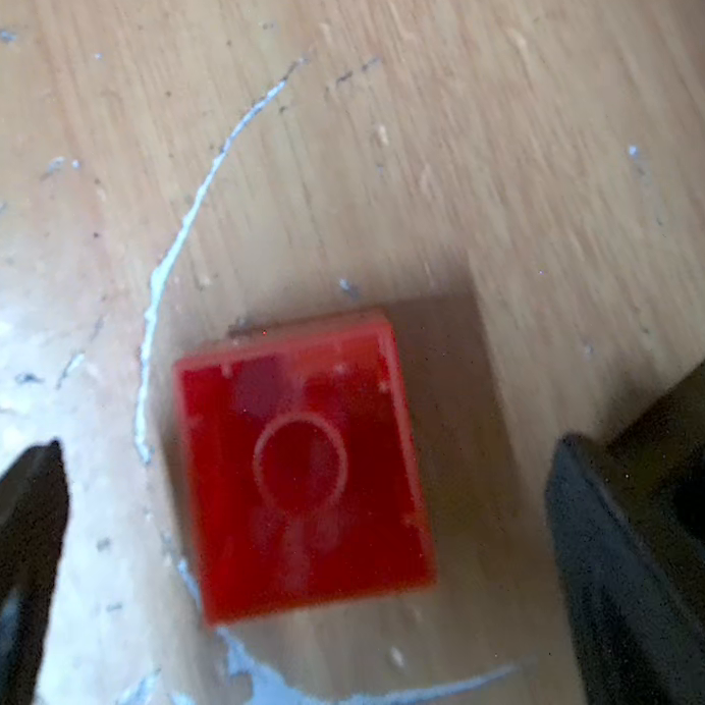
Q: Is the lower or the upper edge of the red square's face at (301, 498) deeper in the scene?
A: Lower.
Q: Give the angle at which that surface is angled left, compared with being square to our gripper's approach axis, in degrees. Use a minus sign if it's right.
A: 2
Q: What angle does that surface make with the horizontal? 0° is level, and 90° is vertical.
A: 3°.
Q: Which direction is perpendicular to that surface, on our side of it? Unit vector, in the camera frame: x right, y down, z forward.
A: [0.06, 0.12, -0.99]
